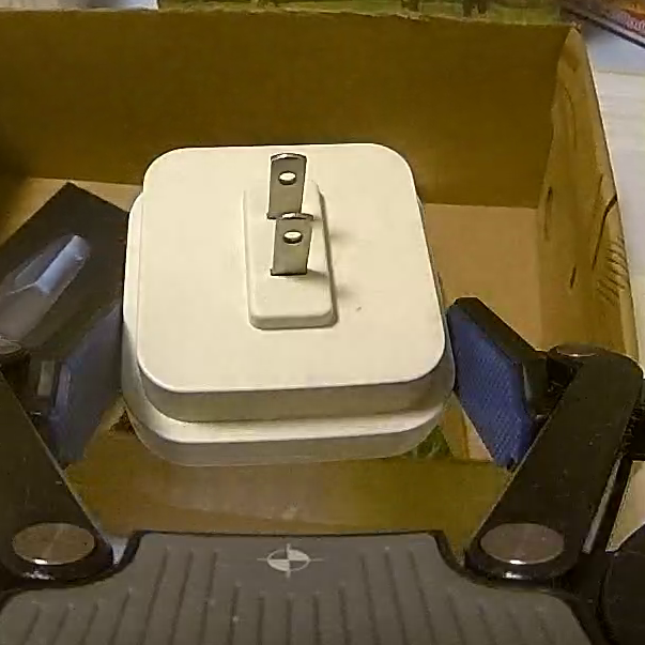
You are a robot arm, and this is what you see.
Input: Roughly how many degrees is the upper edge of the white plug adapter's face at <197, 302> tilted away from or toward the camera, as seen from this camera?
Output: Away by 30 degrees.
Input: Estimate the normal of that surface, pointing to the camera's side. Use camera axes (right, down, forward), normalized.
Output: x=0.05, y=-0.48, z=-0.87
